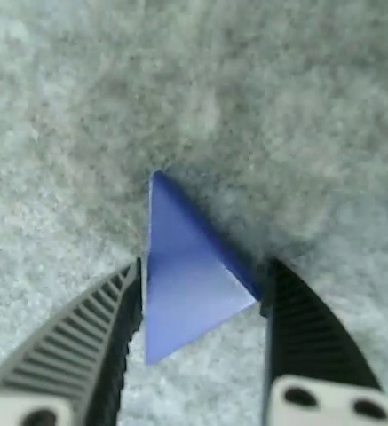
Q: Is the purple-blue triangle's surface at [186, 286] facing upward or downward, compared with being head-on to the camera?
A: Down.
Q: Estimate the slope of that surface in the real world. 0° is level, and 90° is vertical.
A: 3 degrees.
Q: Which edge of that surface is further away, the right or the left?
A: Left.
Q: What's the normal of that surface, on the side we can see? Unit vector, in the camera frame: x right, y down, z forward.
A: [-0.17, 0.34, -0.92]
